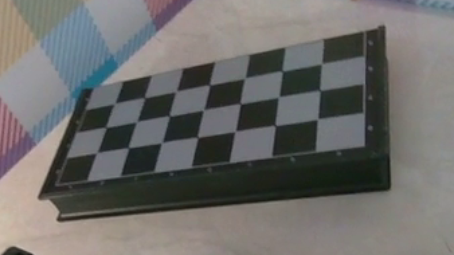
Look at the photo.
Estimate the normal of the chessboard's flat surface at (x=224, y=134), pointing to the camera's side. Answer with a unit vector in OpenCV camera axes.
(-0.29, -0.72, -0.63)

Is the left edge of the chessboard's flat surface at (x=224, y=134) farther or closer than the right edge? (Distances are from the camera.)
Farther

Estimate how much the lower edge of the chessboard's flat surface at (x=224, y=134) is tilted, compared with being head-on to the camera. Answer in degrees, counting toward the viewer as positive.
48

